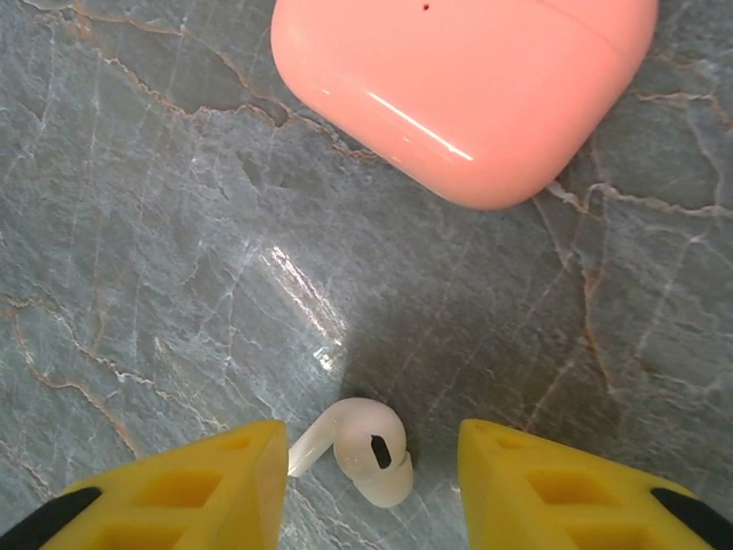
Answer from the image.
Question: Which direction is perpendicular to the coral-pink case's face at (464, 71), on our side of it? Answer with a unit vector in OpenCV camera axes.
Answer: (-0.35, 0.14, -0.92)

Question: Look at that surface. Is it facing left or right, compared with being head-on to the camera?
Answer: left

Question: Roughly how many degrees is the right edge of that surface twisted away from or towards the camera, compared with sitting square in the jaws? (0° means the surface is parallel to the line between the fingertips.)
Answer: 20° towards the camera

